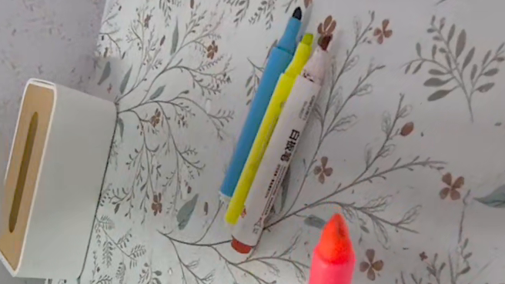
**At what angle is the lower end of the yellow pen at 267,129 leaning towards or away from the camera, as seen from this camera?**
away from the camera by 5°

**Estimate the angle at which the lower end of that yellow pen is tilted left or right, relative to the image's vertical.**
left by 23°

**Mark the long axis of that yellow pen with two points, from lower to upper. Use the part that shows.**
227,222 and 309,31

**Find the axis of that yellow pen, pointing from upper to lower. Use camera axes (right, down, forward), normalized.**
[-0.41, 0.90, 0.12]

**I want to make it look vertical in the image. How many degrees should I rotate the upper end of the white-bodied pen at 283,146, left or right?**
turn it left by 23°

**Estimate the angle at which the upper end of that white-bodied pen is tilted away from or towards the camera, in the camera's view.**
towards the camera by 8°

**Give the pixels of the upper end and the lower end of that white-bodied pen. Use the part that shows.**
328,36 and 239,252

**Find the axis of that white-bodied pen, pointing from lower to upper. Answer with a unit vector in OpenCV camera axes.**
[0.40, -0.91, -0.14]

